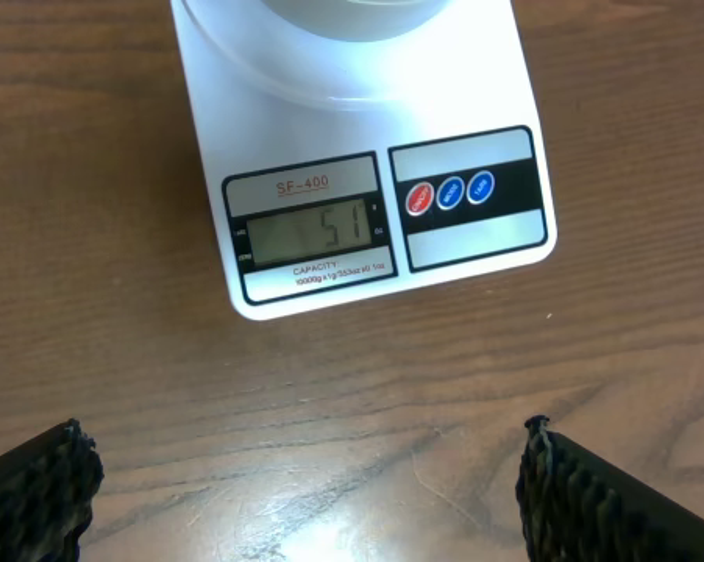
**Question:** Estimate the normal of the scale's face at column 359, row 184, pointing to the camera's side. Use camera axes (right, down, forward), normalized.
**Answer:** x=0.21, y=0.02, z=-0.98

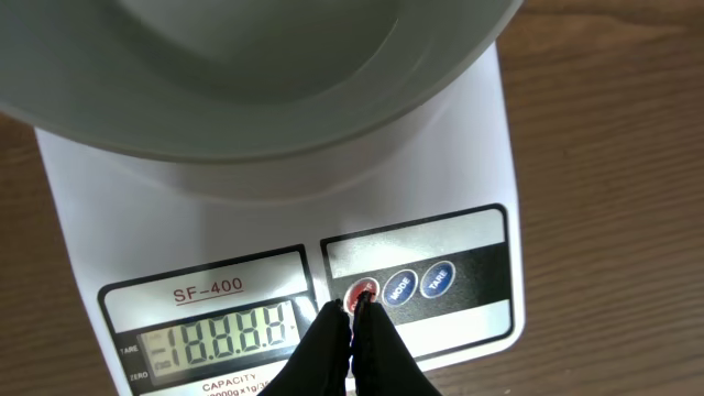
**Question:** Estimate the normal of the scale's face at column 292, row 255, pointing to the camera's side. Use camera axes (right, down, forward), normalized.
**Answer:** x=0.14, y=0.16, z=-0.98

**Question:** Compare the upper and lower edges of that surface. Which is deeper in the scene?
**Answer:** lower

